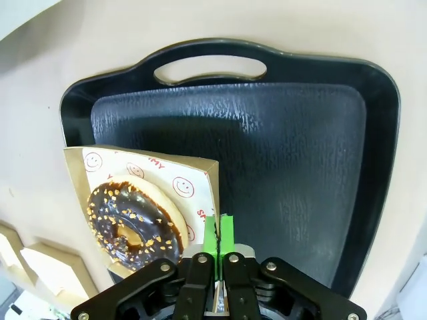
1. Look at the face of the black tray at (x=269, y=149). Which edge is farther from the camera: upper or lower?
lower
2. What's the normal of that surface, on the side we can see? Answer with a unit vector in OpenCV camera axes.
[-0.19, 0.35, -0.92]
